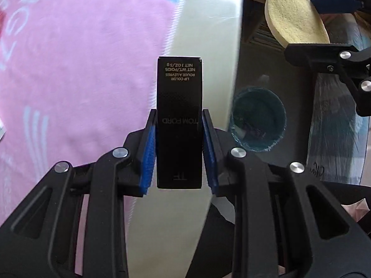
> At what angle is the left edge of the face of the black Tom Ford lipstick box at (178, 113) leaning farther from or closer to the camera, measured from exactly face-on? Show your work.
Normal (right, down, forward): (0.06, 0.18, -0.98)
Result: Closer to the camera by 2°
